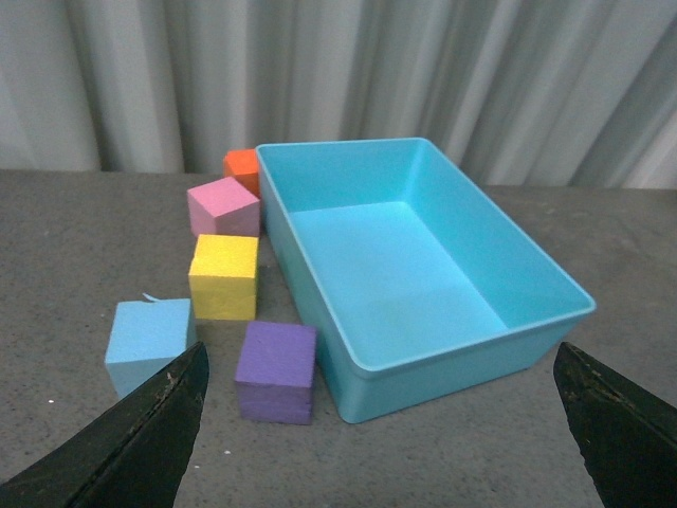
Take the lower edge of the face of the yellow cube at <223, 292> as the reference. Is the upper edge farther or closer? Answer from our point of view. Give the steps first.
Normal (right, down, forward): [0.05, 0.68, -0.73]
Result: closer

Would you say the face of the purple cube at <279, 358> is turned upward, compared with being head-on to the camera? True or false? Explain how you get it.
Normal (right, down, forward): [0.10, -0.74, -0.66]
Result: true

